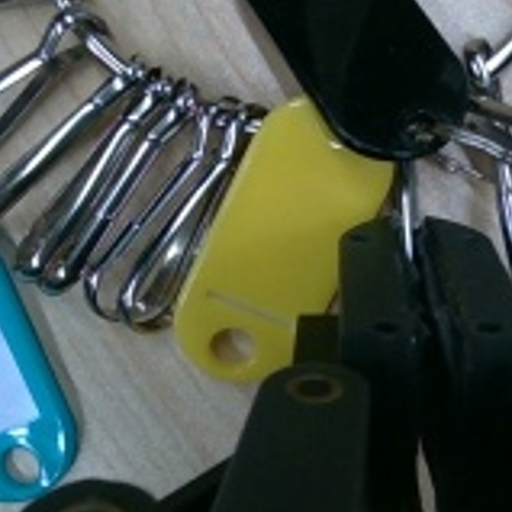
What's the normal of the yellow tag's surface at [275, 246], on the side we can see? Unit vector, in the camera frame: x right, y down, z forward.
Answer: x=-0.04, y=0.24, z=-0.97
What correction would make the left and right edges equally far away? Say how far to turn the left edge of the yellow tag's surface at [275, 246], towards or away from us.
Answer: Turn it towards us by 1 degree.
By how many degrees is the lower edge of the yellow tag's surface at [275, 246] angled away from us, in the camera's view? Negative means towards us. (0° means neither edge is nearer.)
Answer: 13
